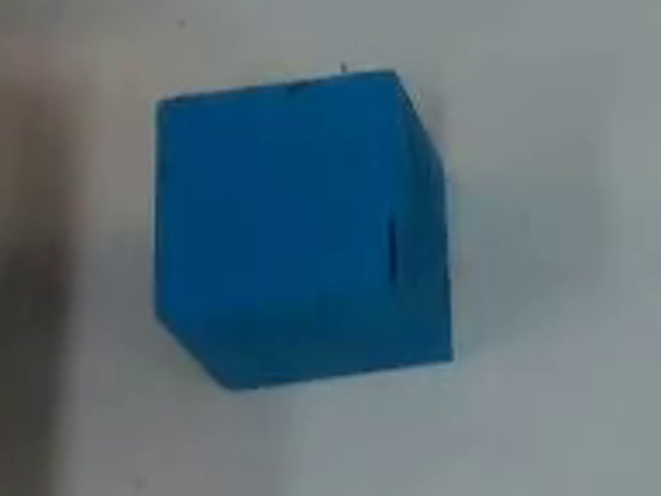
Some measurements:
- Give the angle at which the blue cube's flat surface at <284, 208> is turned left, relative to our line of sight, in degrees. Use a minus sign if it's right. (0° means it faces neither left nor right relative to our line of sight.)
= 18
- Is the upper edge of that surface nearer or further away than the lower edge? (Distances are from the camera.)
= Further away
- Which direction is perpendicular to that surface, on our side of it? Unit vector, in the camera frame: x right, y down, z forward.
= (-0.26, -0.41, -0.88)
